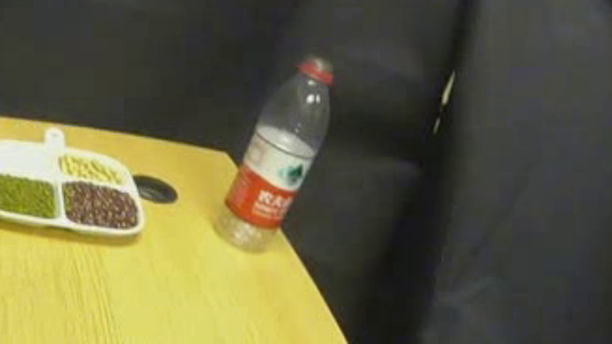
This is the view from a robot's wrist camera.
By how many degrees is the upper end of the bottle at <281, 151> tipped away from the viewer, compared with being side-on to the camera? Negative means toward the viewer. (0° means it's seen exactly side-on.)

-12

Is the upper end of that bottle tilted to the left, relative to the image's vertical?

No.

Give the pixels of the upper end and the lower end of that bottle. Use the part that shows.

<318, 57> and <236, 244>

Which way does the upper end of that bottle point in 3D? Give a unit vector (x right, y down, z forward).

x=0.42, y=-0.88, z=-0.22

